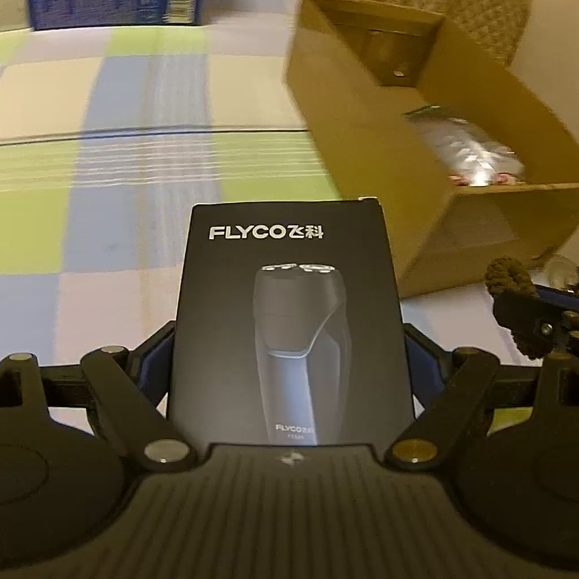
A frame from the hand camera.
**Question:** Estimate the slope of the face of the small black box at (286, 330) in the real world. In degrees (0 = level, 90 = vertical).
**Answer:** 12°

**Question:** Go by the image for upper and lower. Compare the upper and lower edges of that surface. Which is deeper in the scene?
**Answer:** upper

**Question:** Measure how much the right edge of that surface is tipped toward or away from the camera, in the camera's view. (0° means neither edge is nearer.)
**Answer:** toward by 1°

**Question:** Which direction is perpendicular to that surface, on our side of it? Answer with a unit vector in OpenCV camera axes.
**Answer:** (-0.02, -0.50, -0.87)

